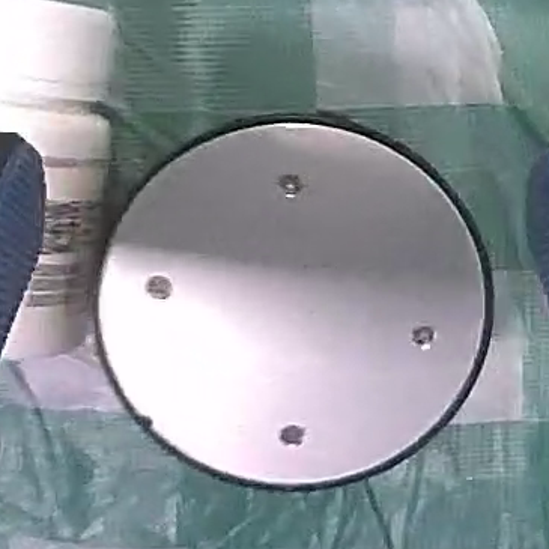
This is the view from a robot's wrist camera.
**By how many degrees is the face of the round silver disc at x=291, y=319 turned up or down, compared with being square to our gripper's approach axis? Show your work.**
Normal (right, down, forward): x=-0.03, y=0.21, z=-0.98
Fingers: x=0.01, y=-0.60, z=0.80
Result: 24 degrees up

